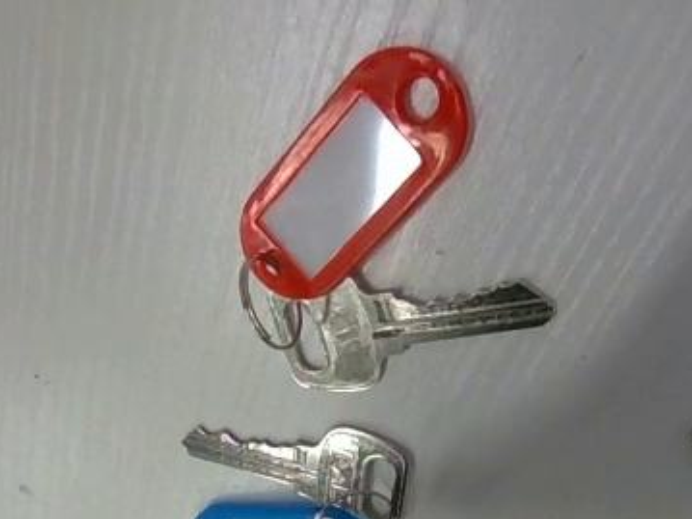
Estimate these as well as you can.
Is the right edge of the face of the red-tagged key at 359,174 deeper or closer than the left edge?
closer
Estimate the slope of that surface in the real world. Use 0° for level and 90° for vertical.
3 degrees
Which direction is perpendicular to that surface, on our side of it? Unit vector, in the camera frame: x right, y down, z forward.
(-0.39, 0.20, -0.90)
